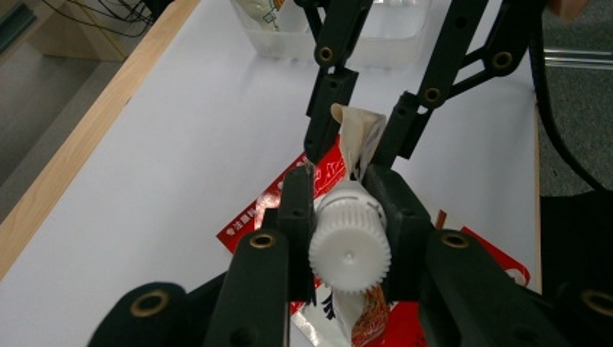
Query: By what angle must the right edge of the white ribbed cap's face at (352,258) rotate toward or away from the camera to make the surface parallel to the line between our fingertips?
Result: turn it 3° away from the camera
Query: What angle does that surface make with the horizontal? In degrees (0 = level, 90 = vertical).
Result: 39°
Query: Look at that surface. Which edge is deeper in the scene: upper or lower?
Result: lower
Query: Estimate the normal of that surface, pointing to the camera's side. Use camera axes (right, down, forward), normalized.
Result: (-0.05, 0.17, -0.98)
